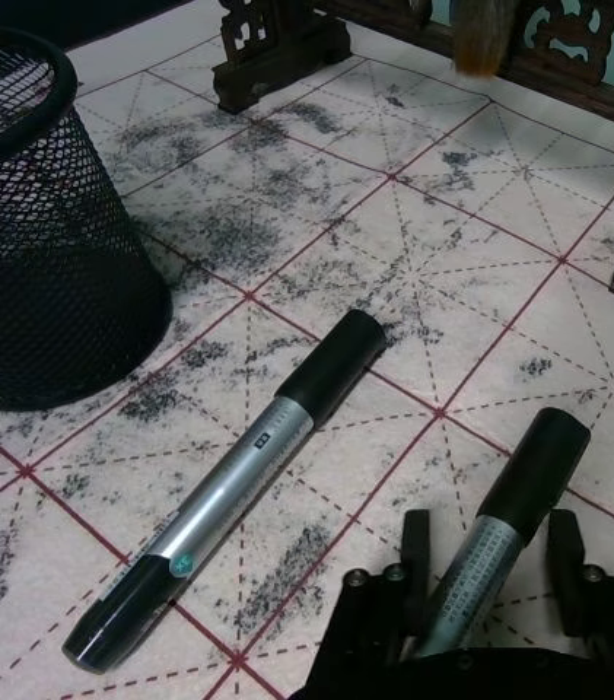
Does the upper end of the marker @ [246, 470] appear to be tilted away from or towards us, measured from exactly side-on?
away

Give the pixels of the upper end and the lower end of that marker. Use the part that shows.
[373, 319] and [80, 667]

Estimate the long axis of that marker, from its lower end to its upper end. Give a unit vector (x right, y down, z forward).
[0.60, -0.69, 0.41]

